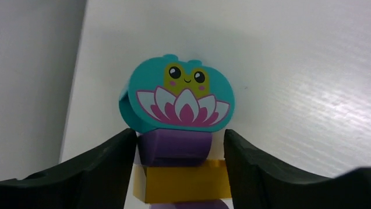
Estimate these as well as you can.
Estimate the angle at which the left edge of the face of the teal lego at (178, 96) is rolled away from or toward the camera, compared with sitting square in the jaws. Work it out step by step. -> Normal (right, down, forward): [0.41, -0.19, -0.89]
Line between the fingertips: [1.00, -0.01, -0.02]
Result: 25 degrees toward
